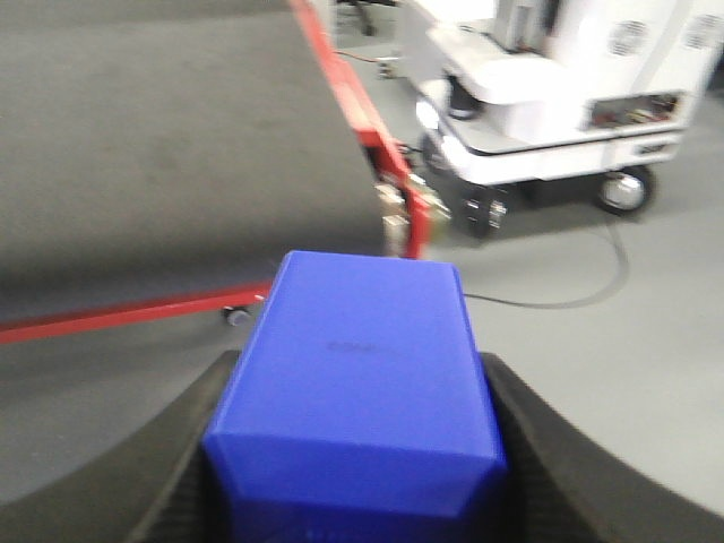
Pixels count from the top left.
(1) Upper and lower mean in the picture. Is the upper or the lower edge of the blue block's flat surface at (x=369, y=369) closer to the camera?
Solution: Lower.
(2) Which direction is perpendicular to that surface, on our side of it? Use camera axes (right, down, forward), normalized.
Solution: x=0.06, y=-0.86, z=-0.50
